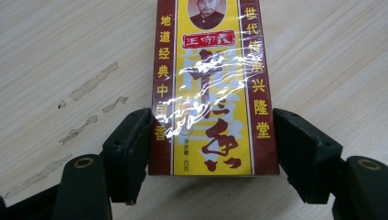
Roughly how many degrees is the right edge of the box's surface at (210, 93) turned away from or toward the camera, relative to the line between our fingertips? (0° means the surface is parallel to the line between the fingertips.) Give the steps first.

Normal (right, down, forward): x=-0.09, y=-0.27, z=-0.96
Line between the fingertips: x=1.00, y=0.00, z=0.00
Result: toward by 5 degrees

